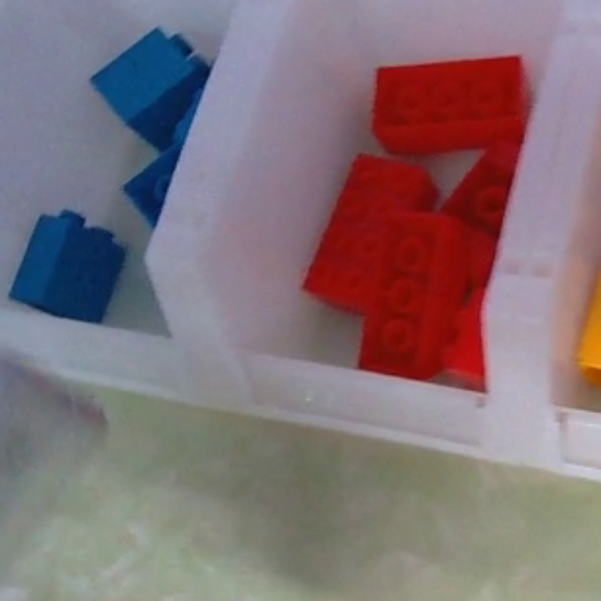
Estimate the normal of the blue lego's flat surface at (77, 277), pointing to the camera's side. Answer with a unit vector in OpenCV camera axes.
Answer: x=0.83, y=0.12, z=-0.55
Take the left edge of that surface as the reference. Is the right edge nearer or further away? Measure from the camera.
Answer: Further away.
